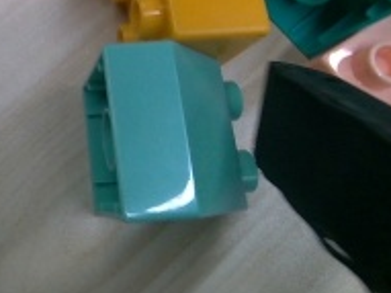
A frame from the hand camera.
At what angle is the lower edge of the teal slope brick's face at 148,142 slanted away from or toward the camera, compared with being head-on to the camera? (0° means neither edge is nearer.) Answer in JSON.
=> {"direction": "toward", "degrees": 5}
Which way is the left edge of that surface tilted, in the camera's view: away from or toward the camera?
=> toward
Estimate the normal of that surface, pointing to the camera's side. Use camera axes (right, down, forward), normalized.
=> [0.31, -0.08, -0.95]
